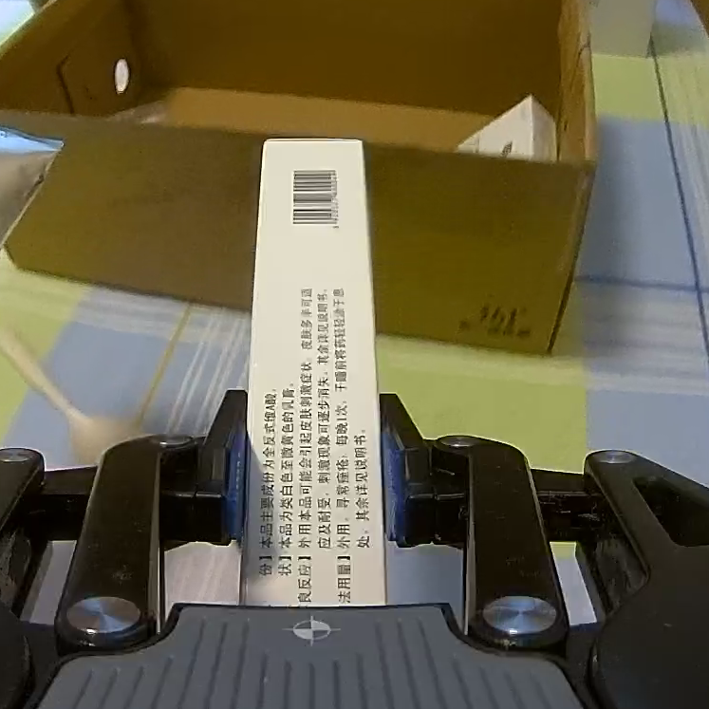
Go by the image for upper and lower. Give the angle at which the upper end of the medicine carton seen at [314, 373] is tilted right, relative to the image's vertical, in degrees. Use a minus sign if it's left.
-1

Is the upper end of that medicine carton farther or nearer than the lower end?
Farther

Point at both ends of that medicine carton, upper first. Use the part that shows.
[312, 139] and [317, 606]

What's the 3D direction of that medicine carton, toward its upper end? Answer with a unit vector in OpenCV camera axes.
(-0.04, -0.86, 0.50)

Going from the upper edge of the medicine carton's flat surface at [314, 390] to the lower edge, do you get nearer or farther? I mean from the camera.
Nearer

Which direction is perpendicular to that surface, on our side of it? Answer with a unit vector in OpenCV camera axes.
(0.03, -0.50, -0.86)

